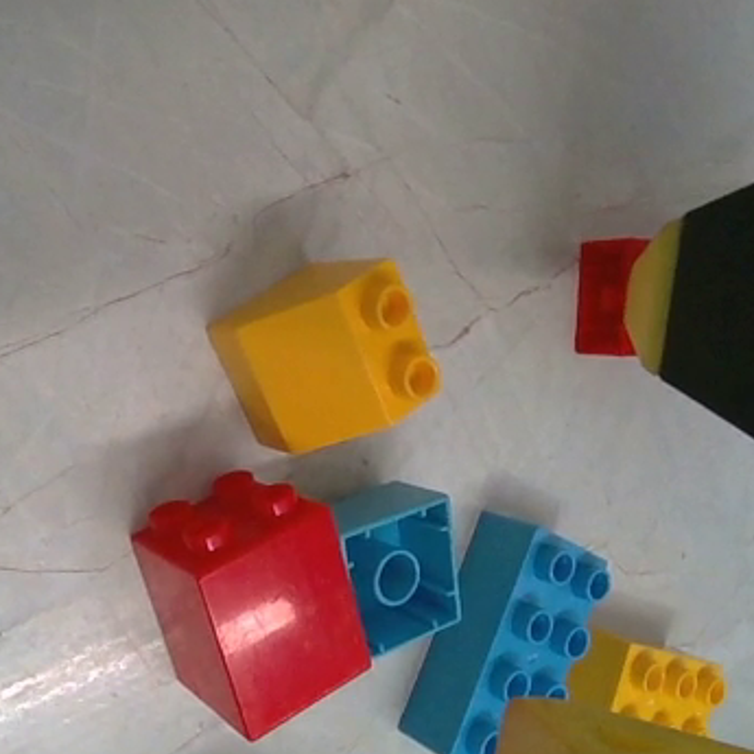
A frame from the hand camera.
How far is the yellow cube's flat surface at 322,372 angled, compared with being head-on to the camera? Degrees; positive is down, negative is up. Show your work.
Normal (right, down, forward): (-0.09, 0.40, -0.91)
Result: 24

